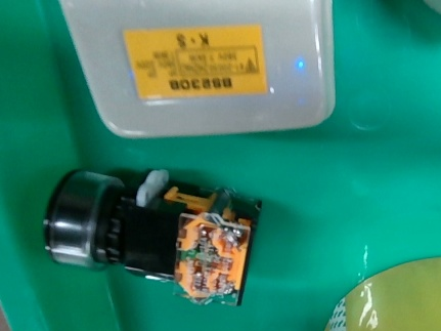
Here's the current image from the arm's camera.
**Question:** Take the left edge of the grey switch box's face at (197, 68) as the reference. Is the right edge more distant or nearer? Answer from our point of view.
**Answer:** Nearer

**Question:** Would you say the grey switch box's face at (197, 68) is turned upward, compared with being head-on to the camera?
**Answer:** No

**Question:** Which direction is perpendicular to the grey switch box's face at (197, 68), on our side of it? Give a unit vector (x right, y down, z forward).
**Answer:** x=-0.21, y=0.36, z=-0.91

